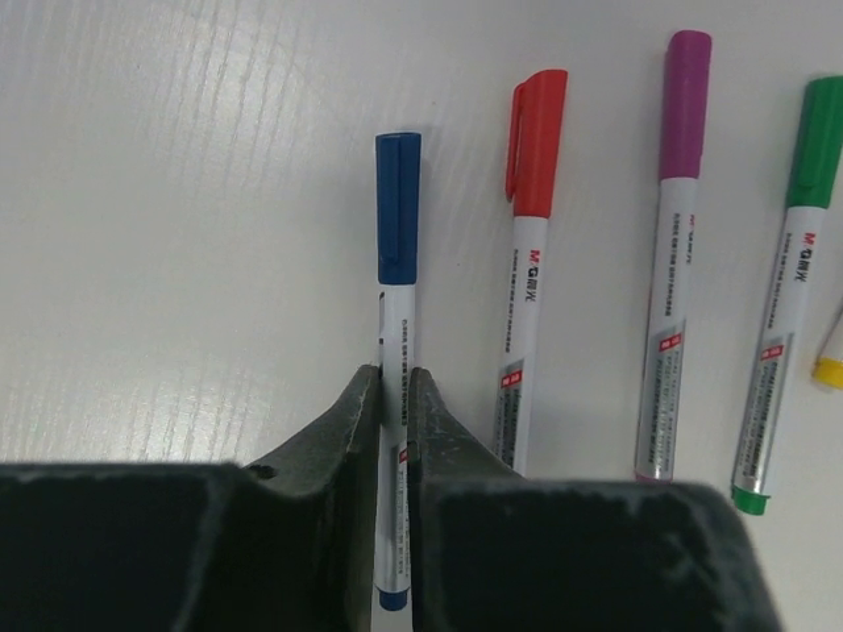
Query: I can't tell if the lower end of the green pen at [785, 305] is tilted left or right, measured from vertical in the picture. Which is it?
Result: Left.
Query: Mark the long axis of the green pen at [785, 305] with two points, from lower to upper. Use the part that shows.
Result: [743, 512] and [833, 76]
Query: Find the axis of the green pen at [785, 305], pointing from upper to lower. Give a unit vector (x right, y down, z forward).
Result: (-0.13, 0.99, 0.09)
